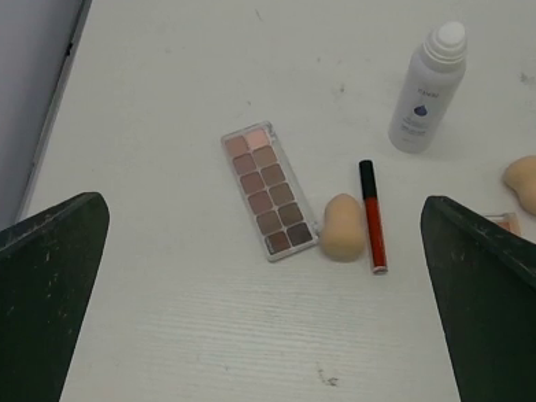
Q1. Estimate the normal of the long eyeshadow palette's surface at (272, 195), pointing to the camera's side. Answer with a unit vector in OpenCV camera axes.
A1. (-0.05, -0.37, -0.93)

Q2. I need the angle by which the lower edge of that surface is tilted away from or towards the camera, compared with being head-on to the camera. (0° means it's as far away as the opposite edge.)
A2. 22° towards

